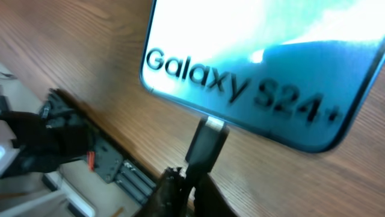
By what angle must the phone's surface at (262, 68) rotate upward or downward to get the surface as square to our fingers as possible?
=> Turn it downward by 18°
